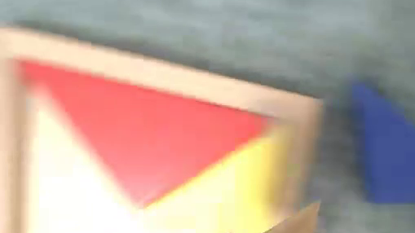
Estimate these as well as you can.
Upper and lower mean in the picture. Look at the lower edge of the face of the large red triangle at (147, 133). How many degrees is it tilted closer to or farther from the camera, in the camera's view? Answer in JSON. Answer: {"direction": "farther", "degrees": 5}
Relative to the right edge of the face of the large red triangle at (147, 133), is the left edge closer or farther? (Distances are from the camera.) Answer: Farther.
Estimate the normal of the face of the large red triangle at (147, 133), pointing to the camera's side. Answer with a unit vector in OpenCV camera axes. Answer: (-0.20, 0.04, -0.98)
